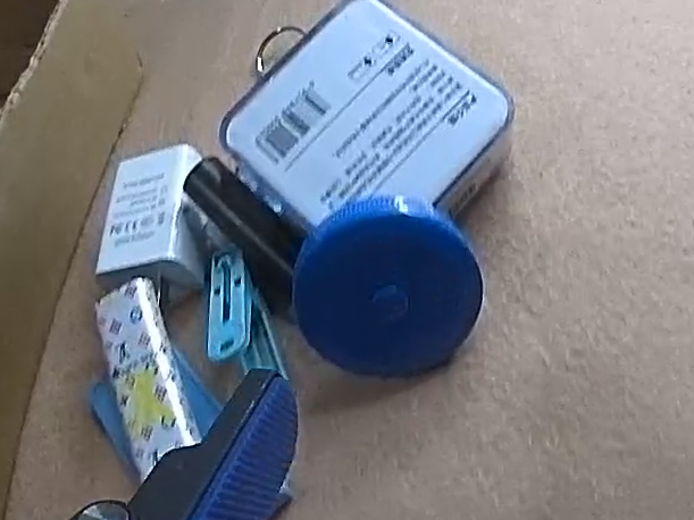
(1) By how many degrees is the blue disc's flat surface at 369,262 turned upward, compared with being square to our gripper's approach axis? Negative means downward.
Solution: -6
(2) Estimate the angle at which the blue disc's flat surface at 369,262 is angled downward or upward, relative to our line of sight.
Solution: Down by 26°.
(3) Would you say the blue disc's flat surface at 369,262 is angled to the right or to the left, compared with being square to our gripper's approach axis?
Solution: Right.
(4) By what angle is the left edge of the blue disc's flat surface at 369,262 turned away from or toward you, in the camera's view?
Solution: Toward by 4°.
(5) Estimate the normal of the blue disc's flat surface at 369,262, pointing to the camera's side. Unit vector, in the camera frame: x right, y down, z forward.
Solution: x=0.03, y=0.43, z=-0.90
